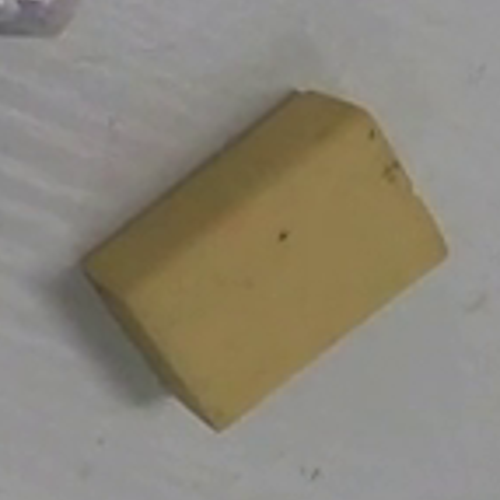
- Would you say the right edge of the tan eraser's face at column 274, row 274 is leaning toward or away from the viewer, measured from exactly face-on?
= Away from the viewer
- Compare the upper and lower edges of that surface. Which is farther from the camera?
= The lower edge
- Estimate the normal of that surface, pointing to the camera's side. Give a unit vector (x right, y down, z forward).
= [0.46, 0.30, -0.84]
